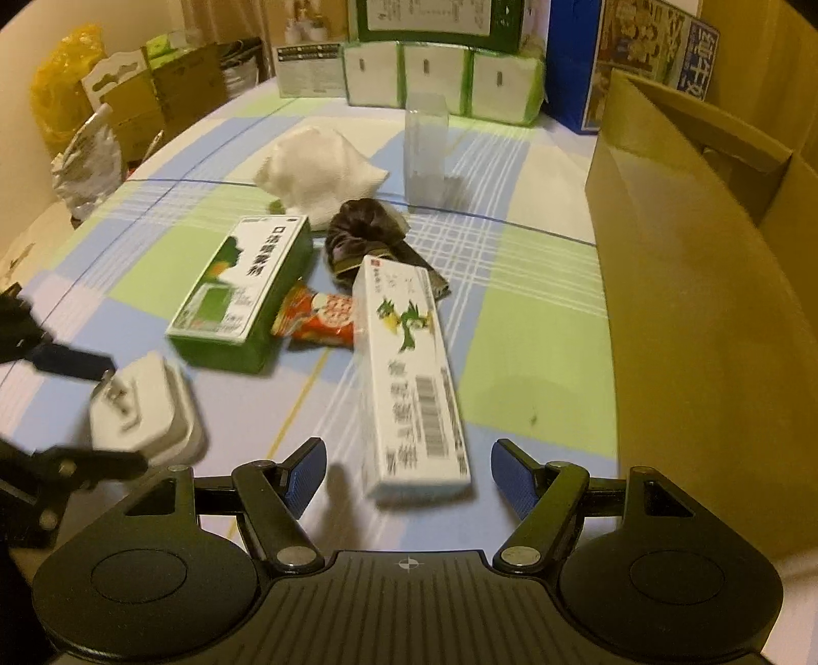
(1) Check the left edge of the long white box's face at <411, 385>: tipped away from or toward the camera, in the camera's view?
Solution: Toward.
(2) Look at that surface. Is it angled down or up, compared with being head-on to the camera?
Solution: Up.
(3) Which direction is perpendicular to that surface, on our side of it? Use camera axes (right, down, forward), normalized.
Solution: (0.35, -0.62, -0.71)
